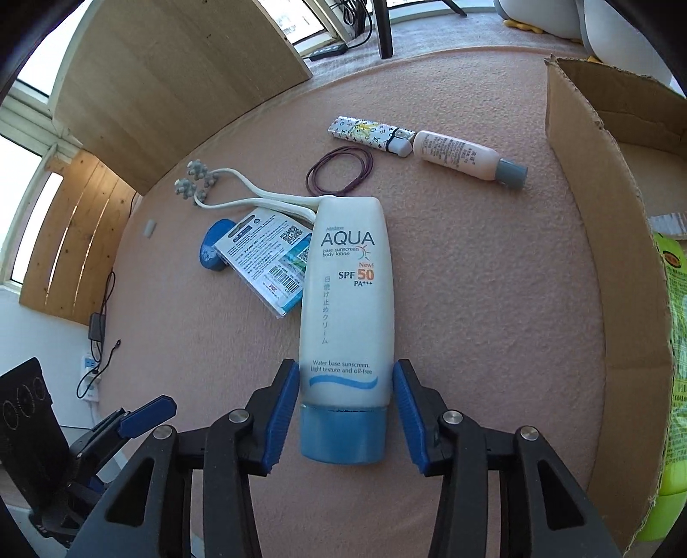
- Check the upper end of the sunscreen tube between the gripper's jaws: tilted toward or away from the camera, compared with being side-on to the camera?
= Away from the camera.
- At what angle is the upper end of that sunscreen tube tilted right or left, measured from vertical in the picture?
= Right by 2 degrees.
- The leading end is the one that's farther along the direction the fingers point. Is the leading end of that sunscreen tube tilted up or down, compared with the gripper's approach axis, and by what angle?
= Up by 58 degrees.
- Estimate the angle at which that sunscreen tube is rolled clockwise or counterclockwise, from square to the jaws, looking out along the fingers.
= Clockwise by 2 degrees.
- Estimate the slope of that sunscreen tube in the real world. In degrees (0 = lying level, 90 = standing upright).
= 1 degree.
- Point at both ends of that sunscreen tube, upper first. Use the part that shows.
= (350, 196) and (342, 464)
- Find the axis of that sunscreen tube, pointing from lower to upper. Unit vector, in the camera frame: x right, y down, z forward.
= x=0.03, y=-0.93, z=0.36
